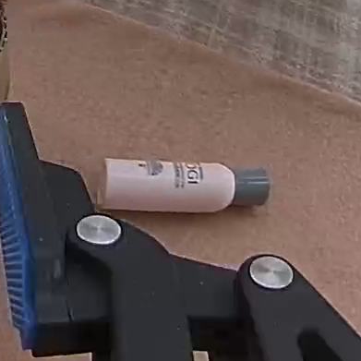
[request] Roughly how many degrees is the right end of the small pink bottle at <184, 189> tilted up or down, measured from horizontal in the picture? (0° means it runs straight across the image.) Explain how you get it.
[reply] Ends: right <269, 188>; left <99, 185>
Result: 1° down
